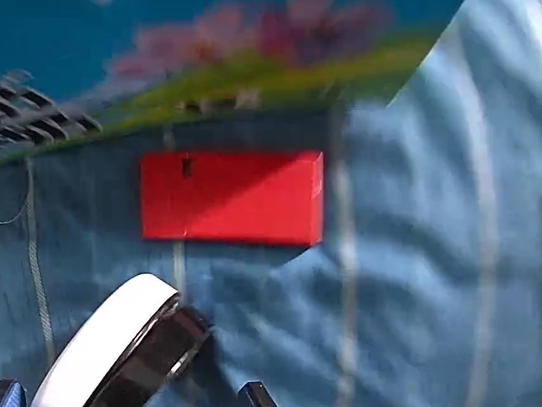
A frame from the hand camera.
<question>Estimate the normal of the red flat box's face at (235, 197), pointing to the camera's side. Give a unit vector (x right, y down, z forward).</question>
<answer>(0.00, -0.07, -1.00)</answer>
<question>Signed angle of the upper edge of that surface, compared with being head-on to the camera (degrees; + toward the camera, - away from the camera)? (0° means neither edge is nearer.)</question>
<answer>-5</answer>
